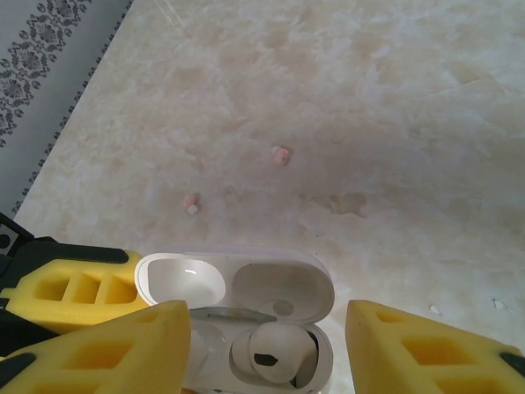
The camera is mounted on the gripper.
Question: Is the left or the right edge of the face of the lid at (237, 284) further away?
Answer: Left.

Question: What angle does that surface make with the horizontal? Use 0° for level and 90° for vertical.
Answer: 43 degrees.

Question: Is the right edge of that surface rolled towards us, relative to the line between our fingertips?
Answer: Yes.

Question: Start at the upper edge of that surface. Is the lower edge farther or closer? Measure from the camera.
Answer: Farther.

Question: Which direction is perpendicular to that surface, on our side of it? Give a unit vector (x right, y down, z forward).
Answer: x=-0.21, y=0.36, z=-0.91

